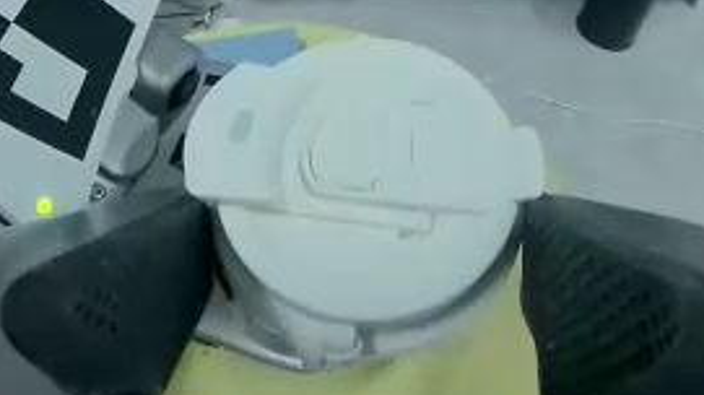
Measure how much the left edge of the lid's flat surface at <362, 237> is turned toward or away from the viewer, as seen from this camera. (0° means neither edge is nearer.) 3° toward the viewer.
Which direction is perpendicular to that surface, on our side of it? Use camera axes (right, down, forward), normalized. x=0.03, y=-0.07, z=-1.00
